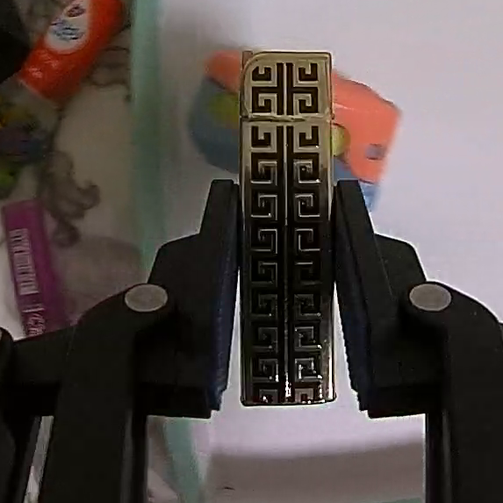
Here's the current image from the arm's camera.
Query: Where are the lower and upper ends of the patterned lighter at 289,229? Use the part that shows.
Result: 295,407 and 284,51
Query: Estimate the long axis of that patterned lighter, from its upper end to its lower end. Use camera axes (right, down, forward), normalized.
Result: x=0.03, y=0.99, z=0.10
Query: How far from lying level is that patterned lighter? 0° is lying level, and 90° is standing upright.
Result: 6 degrees
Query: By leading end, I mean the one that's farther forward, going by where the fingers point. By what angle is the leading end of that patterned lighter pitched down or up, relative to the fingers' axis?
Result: 60 degrees up
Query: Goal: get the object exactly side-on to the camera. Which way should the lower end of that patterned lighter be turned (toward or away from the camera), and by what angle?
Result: Turn it 4 degrees toward the camera
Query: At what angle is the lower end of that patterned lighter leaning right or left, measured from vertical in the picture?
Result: 2 degrees right
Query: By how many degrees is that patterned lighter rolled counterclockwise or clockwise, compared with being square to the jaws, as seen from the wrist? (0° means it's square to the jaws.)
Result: 2 degrees counterclockwise
